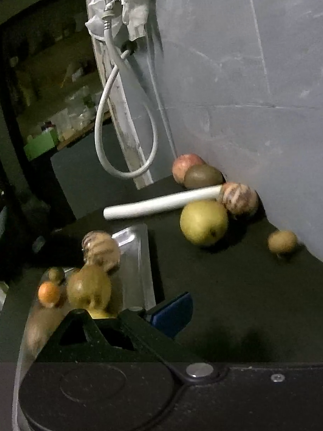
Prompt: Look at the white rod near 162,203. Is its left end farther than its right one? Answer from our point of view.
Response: yes

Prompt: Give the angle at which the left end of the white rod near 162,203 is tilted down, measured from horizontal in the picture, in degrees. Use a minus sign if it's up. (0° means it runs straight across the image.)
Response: 13

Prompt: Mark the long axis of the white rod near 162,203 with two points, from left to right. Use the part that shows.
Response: 103,218 and 223,190

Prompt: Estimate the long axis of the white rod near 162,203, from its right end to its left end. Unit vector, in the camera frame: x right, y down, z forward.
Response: [-0.87, 0.18, 0.47]

